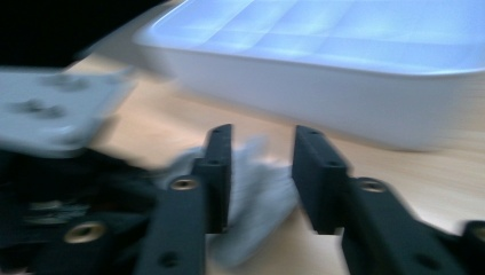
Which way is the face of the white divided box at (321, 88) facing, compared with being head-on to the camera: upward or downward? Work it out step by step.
Normal (right, down, forward): [-0.51, 0.73, -0.46]
Result: Down
